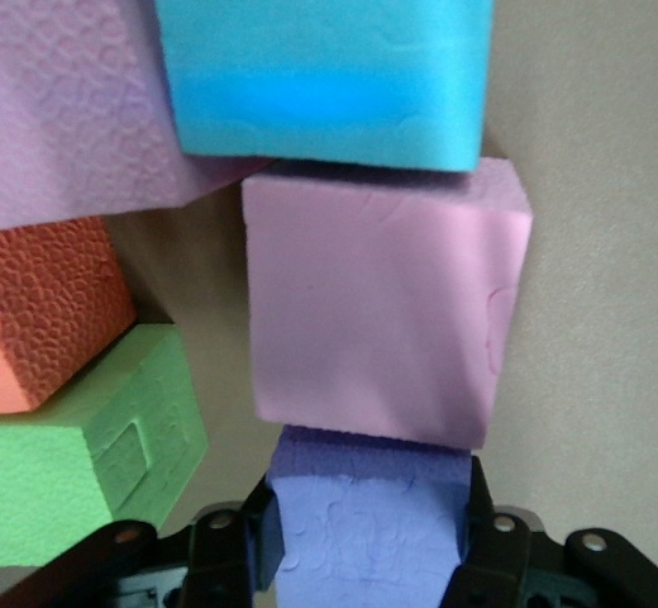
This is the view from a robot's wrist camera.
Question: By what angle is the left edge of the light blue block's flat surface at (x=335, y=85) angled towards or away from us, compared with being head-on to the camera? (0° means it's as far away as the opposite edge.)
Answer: Away by 15 degrees

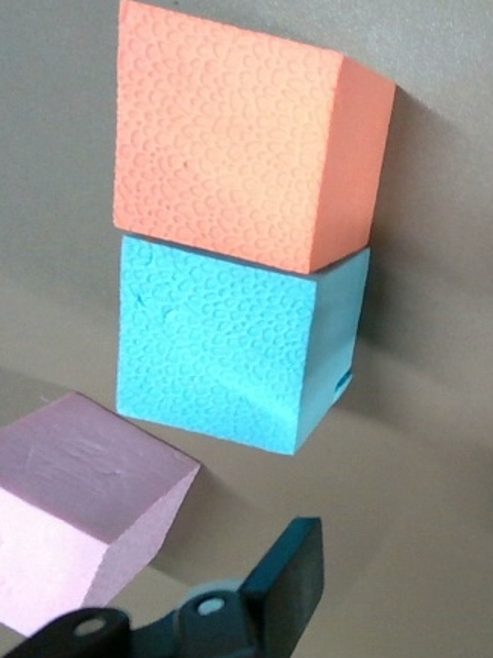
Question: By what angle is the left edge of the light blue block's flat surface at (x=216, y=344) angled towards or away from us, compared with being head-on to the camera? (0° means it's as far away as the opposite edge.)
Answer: Away by 30 degrees

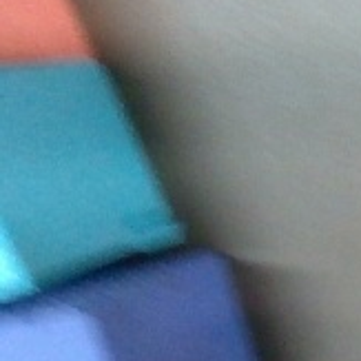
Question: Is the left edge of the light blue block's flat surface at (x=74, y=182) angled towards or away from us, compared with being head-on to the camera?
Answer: Towards

